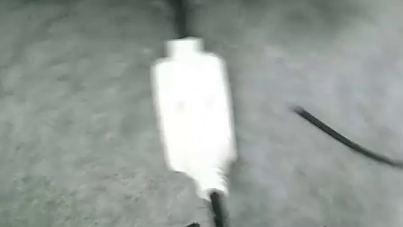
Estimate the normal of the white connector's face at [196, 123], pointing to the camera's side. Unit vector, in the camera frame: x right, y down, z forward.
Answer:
x=0.10, y=0.08, z=-0.99
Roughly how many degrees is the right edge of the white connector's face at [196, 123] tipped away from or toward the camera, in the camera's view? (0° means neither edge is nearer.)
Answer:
5° away
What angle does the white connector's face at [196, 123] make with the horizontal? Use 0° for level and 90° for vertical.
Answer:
2°
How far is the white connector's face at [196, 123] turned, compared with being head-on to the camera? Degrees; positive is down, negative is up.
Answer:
6
